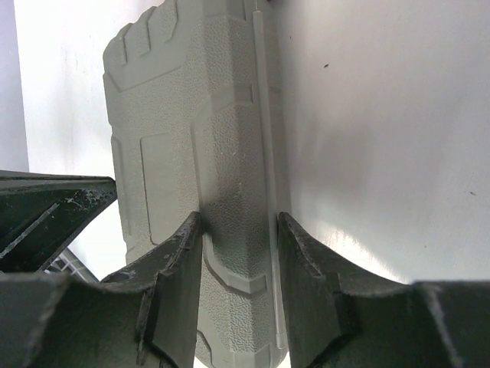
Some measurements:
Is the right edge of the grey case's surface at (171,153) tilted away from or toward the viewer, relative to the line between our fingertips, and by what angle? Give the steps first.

Normal (right, down, forward): [-0.68, 0.10, -0.73]
Line between the fingertips: [1.00, 0.00, 0.00]
Result: Toward the viewer by 43°.

